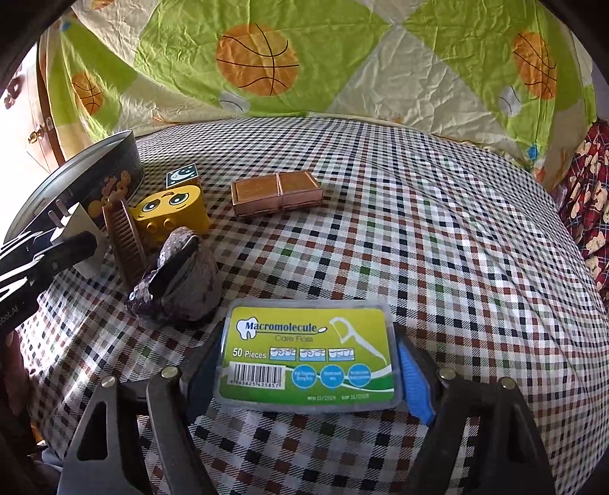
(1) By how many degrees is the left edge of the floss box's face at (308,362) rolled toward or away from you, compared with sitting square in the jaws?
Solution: 0 deg.
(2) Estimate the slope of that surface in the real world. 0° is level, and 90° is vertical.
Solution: 2 deg.
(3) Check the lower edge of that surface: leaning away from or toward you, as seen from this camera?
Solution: Toward.
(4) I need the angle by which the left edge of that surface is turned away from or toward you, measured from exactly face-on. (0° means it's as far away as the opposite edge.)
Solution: Toward by 1 deg.
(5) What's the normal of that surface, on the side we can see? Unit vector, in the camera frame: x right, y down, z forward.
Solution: [0.00, -0.68, -0.74]
